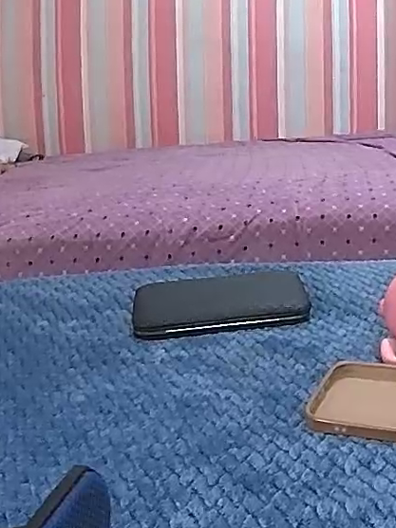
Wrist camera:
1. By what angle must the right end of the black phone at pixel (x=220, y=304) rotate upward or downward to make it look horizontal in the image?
turn it 6 degrees downward
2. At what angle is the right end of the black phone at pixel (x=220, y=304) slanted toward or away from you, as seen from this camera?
2 degrees away from me
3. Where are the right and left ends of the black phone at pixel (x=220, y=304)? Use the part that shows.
(x=309, y=294) and (x=131, y=314)
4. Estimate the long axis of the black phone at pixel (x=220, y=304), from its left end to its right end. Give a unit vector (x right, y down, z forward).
[0.99, -0.10, 0.00]
